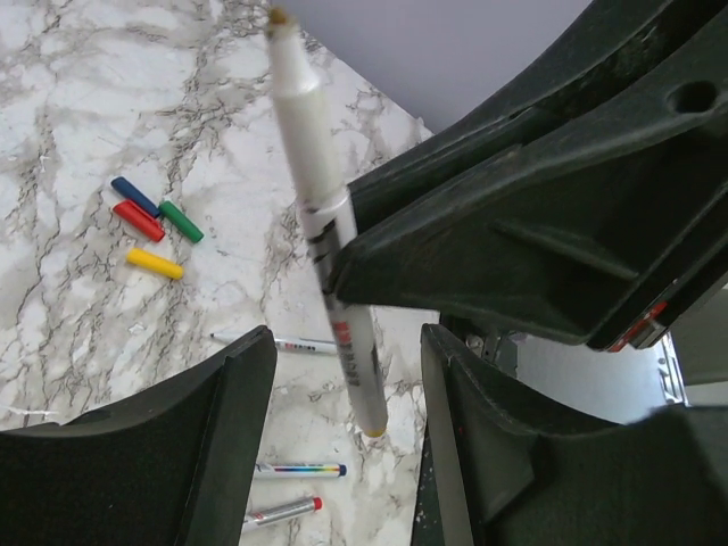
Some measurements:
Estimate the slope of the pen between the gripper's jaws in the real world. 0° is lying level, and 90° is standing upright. 46 degrees
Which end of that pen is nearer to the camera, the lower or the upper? The upper end
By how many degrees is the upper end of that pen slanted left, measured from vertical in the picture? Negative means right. 13
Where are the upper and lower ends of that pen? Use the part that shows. (276, 7) and (374, 437)
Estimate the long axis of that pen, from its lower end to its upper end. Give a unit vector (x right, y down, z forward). [-0.12, -0.73, -0.67]
